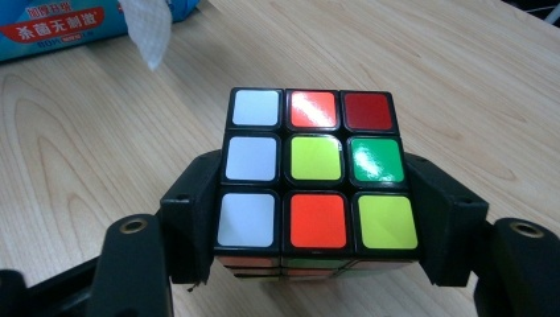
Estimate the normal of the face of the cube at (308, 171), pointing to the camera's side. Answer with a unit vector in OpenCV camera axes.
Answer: (0.04, -0.45, -0.89)
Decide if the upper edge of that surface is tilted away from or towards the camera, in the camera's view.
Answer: away from the camera
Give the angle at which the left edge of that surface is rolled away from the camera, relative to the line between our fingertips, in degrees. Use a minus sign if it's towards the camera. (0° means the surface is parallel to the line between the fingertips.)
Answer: -2
